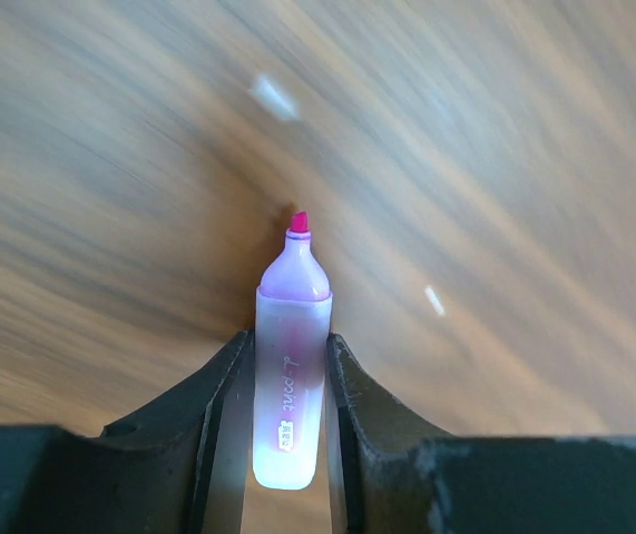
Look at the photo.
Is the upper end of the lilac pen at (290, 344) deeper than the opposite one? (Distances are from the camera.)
no

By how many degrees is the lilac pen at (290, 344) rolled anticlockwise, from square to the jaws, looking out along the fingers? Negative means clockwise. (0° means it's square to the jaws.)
-3

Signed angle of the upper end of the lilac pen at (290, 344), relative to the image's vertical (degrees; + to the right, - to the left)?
3

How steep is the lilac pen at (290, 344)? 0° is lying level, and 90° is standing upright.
5 degrees

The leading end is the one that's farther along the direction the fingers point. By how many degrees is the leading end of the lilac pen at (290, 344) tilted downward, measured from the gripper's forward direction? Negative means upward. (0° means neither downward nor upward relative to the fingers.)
-62

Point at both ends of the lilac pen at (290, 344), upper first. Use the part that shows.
(296, 212) and (284, 489)

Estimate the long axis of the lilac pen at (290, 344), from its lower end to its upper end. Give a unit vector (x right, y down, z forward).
x=0.06, y=-0.94, z=-0.34

